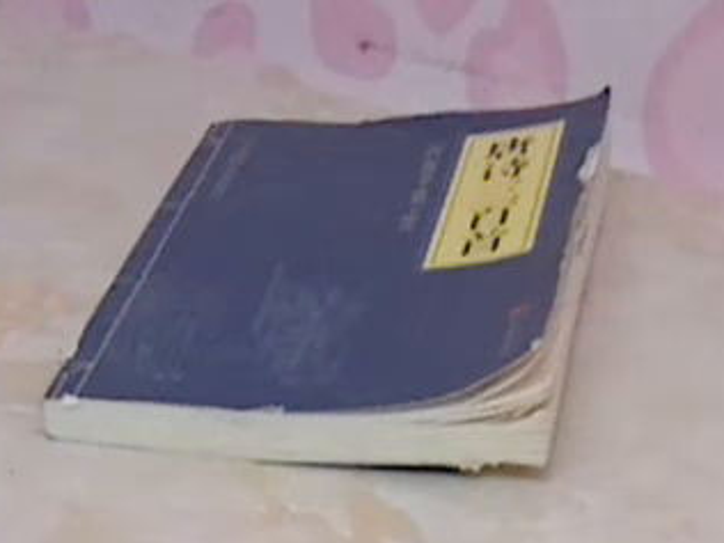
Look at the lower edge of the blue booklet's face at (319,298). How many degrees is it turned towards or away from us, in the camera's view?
towards by 69°

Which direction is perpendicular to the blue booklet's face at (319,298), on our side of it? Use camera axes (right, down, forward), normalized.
x=-0.06, y=-0.94, z=-0.35

